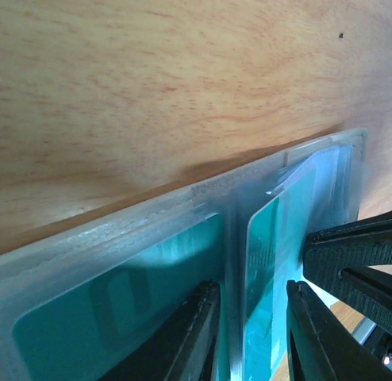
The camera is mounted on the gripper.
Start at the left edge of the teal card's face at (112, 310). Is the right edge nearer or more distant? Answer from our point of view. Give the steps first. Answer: Normal (right, down, forward): [0.58, 0.21, -0.78]
Result: more distant
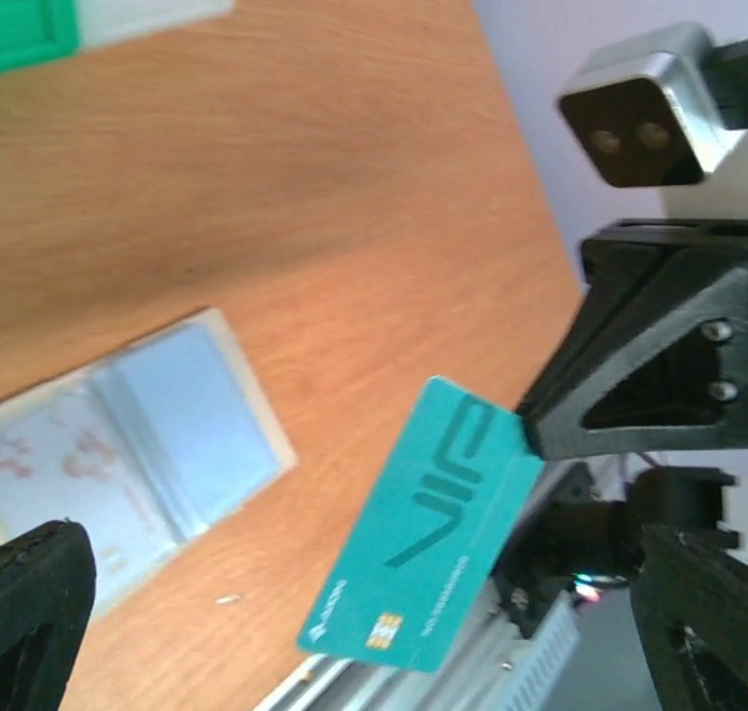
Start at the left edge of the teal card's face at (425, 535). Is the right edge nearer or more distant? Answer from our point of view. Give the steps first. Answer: Normal (right, down, forward): [0.42, 0.21, -0.88]
Result: more distant
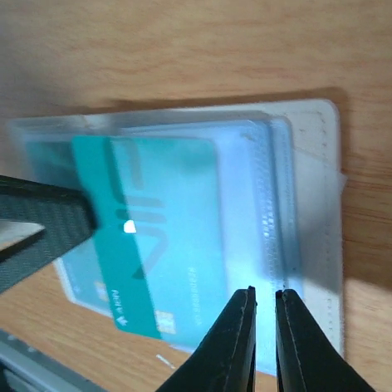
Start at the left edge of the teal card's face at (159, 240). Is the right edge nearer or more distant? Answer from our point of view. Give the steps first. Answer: Normal (right, down, forward): [-0.50, 0.35, -0.79]
Result: nearer
